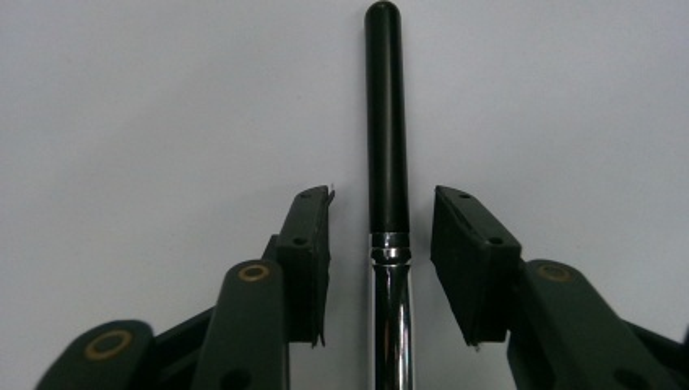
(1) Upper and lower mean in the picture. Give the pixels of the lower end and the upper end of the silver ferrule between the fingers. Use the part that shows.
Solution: (392, 389) and (391, 233)
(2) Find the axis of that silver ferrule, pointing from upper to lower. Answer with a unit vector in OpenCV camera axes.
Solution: x=-0.01, y=0.99, z=-0.14
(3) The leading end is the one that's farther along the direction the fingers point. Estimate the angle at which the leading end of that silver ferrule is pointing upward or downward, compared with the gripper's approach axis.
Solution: Up by 64°.
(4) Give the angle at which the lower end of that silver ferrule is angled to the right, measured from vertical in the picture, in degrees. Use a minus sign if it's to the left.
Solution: 0
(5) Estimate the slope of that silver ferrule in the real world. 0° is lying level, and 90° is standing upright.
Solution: 2°.
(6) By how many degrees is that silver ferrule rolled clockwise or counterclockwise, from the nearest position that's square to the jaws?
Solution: CW by 1°.
